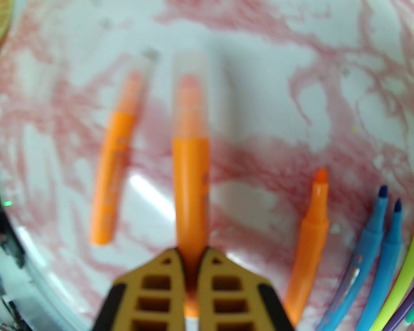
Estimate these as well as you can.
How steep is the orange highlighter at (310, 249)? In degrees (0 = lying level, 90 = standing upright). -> 2°
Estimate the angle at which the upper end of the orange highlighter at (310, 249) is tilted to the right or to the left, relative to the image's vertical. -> Right by 13°
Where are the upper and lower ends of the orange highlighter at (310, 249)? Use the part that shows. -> (322, 168) and (285, 325)
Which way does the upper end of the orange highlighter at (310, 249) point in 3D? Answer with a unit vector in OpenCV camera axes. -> x=0.03, y=-1.00, z=-0.07
